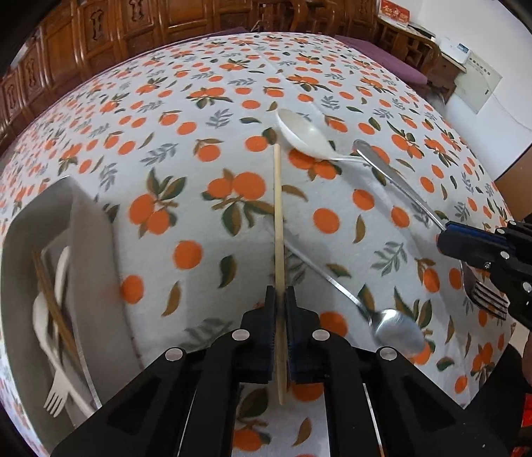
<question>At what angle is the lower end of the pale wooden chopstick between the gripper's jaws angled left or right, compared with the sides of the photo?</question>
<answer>Right by 1 degree</answer>
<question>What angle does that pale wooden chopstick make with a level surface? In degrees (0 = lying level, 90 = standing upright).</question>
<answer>0 degrees</answer>
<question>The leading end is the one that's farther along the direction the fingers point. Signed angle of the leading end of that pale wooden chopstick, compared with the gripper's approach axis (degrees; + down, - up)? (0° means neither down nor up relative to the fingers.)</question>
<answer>-52</answer>
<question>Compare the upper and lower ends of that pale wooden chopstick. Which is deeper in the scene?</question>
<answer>The upper end</answer>
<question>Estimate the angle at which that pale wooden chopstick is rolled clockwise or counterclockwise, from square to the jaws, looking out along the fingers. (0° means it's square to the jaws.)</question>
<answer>Counterclockwise by 2 degrees</answer>
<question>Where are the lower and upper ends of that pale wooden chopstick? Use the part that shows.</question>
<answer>(282, 404) and (277, 143)</answer>
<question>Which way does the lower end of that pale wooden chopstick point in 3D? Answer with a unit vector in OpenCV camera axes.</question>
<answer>x=-0.01, y=0.90, z=-0.44</answer>
